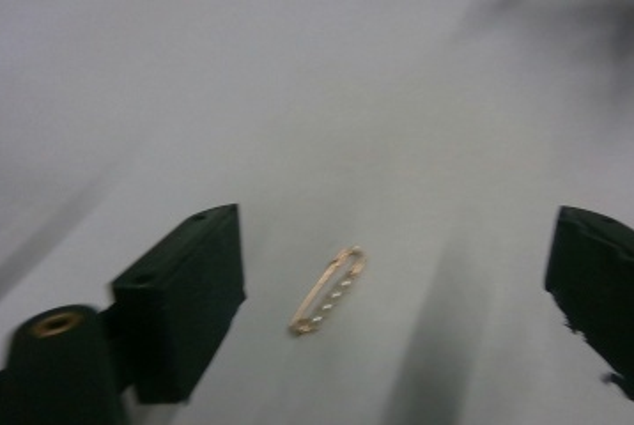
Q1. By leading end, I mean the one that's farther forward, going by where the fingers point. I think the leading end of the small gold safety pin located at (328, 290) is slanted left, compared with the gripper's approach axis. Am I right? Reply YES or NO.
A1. NO

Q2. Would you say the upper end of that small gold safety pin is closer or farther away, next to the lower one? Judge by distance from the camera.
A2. farther away

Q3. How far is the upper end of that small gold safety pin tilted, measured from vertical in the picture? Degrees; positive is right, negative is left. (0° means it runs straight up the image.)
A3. 38

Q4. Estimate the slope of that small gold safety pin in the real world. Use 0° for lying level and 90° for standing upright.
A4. 0 deg

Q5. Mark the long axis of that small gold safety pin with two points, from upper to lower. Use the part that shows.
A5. (361, 248) and (295, 334)

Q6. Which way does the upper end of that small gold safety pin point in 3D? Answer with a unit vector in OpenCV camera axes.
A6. (0.60, -0.66, 0.46)

